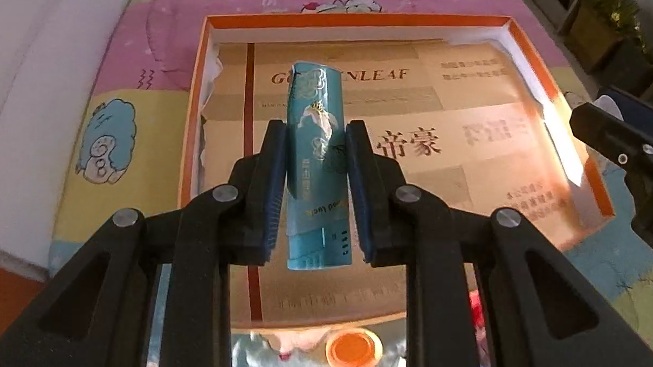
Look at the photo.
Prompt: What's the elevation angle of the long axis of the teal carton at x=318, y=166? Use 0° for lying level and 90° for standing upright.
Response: 13°

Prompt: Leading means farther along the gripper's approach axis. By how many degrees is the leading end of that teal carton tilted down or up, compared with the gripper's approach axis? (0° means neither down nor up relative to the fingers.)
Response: up by 43°

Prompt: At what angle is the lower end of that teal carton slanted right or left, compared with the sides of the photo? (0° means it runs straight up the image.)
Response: right by 1°

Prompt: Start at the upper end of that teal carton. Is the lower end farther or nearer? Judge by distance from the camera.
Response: nearer

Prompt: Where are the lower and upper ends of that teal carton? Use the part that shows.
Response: x=319, y=269 and x=316, y=62

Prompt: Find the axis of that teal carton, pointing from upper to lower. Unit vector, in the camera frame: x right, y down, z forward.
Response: (0.02, 0.99, -0.14)

